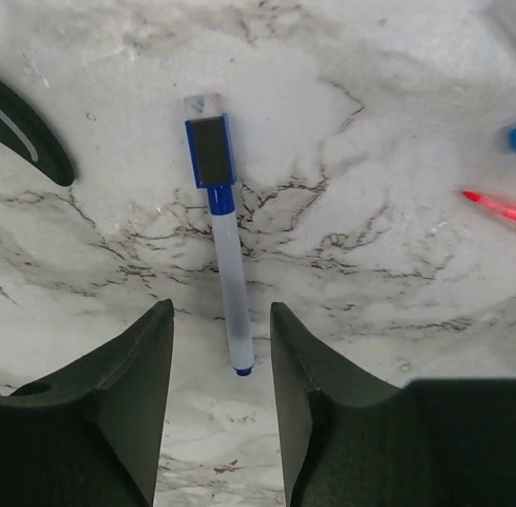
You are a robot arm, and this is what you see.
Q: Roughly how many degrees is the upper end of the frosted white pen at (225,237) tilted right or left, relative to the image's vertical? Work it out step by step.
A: Ends: upper (204,94); lower (246,375)
Result: 9 deg left
